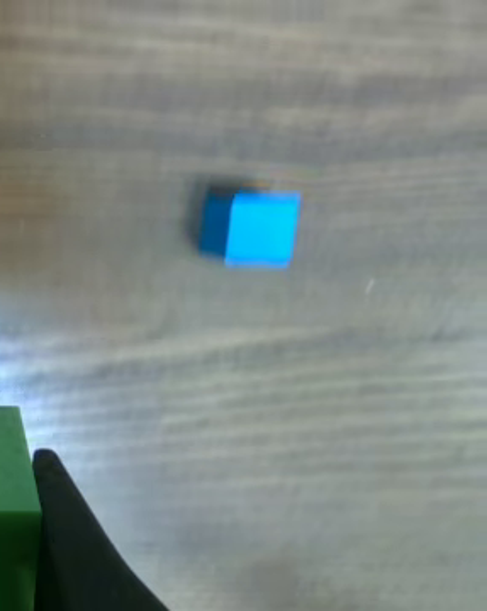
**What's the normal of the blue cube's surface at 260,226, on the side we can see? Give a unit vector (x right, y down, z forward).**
[0.41, 0.18, -0.89]

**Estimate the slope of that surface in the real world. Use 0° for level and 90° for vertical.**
2 degrees

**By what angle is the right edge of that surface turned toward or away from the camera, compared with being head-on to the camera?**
26 degrees away from the camera

